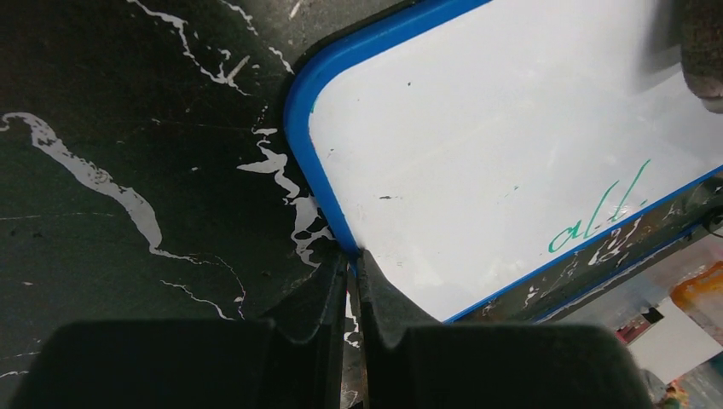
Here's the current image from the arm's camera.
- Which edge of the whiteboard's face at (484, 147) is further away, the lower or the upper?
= lower
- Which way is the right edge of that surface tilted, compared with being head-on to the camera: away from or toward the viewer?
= away
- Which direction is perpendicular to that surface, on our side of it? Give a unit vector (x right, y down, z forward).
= (0.41, 0.66, -0.63)
